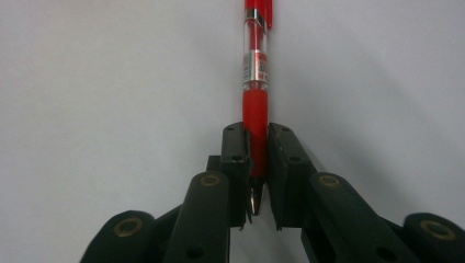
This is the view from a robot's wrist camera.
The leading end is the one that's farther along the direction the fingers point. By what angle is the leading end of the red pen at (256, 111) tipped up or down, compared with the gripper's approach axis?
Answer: up by 68°
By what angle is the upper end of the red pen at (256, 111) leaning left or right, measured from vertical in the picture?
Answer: left by 2°
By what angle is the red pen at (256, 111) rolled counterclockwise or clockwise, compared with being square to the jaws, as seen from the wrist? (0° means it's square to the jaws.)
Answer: counterclockwise by 2°
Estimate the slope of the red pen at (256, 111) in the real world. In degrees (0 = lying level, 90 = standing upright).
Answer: 7°
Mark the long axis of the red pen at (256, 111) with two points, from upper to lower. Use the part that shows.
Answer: (253, 0) and (259, 215)
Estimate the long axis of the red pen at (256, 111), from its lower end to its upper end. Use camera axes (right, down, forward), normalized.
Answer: x=-0.02, y=-1.00, z=0.07
